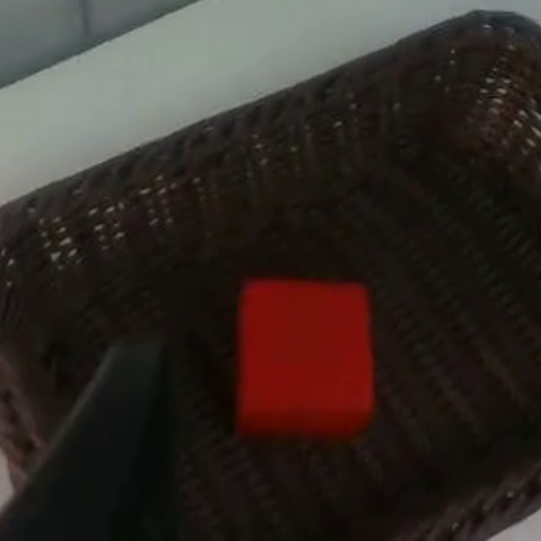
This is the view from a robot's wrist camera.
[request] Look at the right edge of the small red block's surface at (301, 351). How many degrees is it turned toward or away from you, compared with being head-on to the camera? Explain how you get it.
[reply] Normal (right, down, forward): (0.09, -0.36, -0.93)
Result: 7° away.
